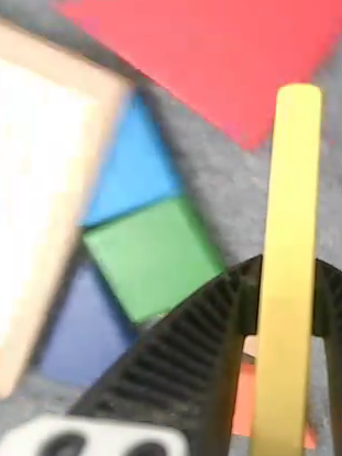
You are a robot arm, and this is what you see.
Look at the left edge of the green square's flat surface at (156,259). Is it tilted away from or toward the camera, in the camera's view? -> Away
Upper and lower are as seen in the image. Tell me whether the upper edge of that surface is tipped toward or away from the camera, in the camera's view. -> Toward
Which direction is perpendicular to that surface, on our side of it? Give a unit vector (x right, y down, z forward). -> [-0.22, 0.31, -0.93]
